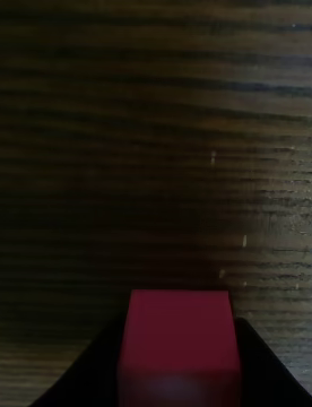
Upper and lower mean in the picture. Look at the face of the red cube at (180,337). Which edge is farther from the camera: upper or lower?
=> upper
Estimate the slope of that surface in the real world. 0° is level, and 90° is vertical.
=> 88 degrees
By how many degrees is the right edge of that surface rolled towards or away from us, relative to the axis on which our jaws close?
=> away by 2 degrees
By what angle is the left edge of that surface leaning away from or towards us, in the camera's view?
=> towards by 2 degrees
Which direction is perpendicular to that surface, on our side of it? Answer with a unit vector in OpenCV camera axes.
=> (0.00, -0.92, -0.39)
